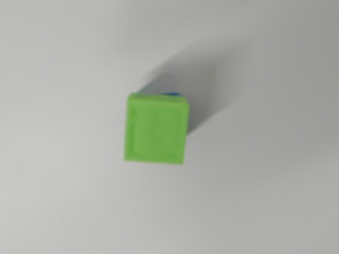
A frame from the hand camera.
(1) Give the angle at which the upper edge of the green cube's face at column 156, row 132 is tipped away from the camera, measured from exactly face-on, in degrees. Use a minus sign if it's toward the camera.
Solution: -11
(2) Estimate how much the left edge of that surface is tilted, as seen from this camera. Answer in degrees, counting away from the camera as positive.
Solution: 0
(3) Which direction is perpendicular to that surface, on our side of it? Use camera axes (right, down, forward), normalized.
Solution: (0.03, 0.18, -0.98)
